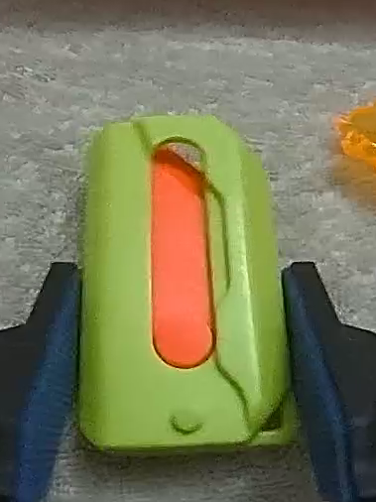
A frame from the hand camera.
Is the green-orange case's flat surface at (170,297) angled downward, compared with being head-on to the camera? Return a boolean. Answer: false
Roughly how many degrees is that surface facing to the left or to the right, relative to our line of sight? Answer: 4 degrees left
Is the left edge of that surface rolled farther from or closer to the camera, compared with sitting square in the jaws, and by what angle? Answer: 4 degrees farther
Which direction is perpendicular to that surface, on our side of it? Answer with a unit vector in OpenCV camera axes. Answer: (-0.04, -0.38, -0.92)
